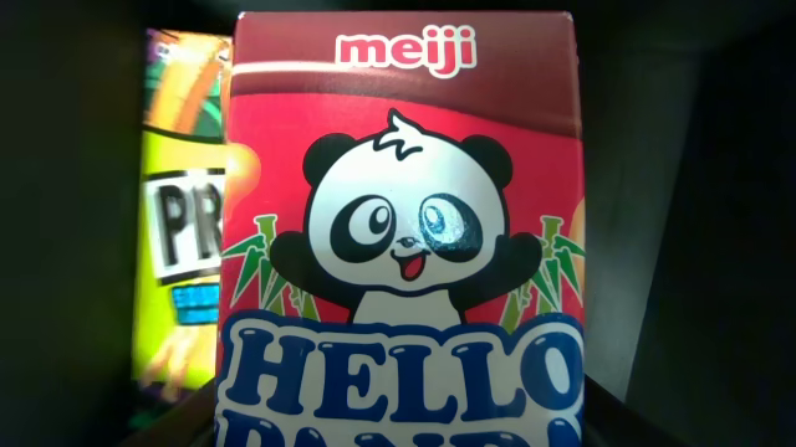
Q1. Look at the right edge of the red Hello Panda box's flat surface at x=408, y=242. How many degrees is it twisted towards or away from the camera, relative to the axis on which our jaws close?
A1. 1° away from the camera

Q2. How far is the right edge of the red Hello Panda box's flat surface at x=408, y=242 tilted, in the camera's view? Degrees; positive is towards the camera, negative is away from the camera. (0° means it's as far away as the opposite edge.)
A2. -3

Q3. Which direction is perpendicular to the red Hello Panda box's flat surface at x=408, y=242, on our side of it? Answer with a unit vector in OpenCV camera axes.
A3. (0.02, -0.13, -0.99)

